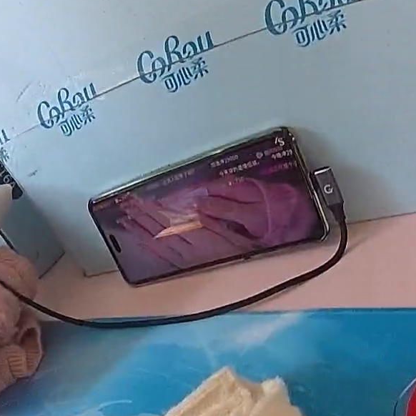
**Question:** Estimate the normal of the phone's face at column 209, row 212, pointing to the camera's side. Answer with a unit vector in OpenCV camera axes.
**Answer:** x=-0.33, y=0.34, z=-0.88

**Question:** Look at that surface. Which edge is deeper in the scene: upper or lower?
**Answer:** lower

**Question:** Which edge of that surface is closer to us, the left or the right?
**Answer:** right

